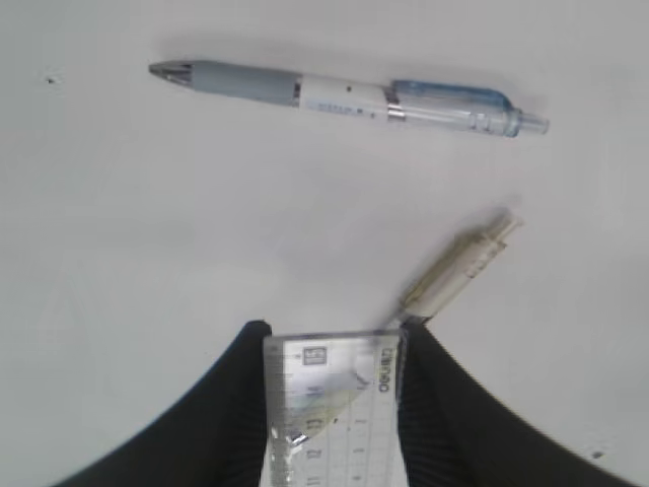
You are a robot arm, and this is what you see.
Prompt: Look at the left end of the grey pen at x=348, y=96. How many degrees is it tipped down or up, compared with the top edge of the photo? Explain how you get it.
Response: Ends: left x=149, y=70; right x=549, y=121
Result: Up by 7°

